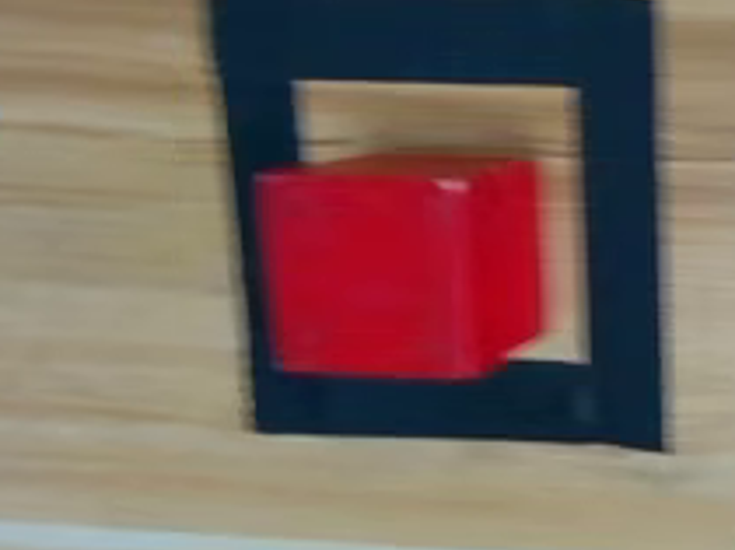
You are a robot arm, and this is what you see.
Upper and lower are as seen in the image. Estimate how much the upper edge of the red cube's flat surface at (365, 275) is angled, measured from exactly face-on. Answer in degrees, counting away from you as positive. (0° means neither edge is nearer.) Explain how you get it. Normal (right, down, forward): (-0.47, 0.19, -0.86)
Result: -12
